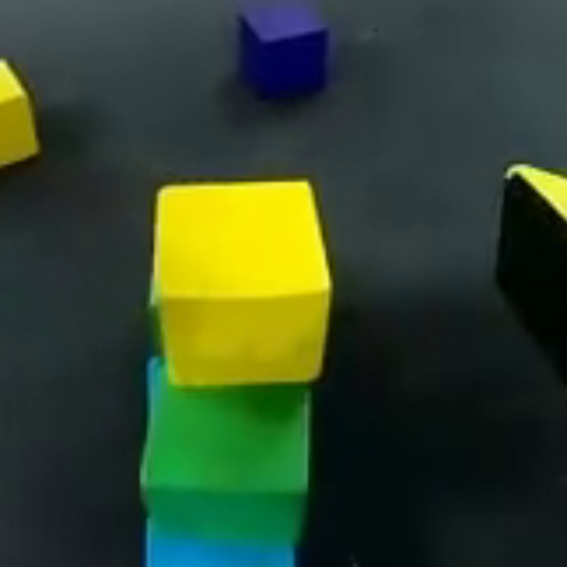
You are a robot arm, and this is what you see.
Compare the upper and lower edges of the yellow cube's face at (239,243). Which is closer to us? lower
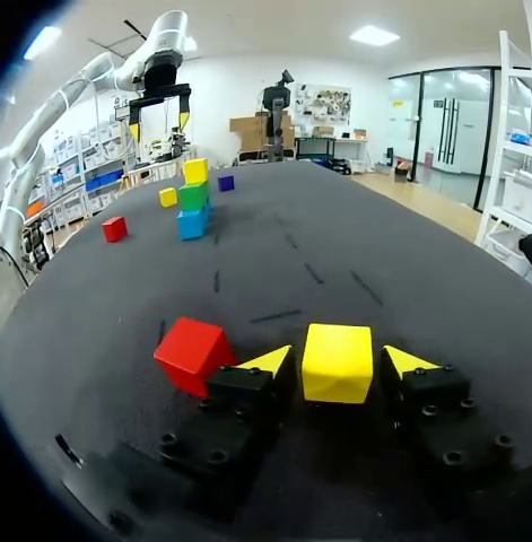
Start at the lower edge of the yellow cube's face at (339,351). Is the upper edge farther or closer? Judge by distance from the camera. farther
